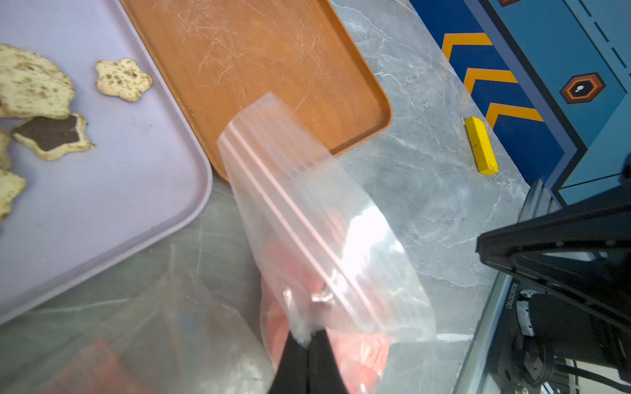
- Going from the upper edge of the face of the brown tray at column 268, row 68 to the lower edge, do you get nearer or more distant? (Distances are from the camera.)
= nearer
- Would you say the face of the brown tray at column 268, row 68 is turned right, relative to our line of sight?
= yes
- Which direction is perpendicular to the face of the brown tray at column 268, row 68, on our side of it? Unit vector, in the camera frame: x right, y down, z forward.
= (0.46, -0.30, -0.84)
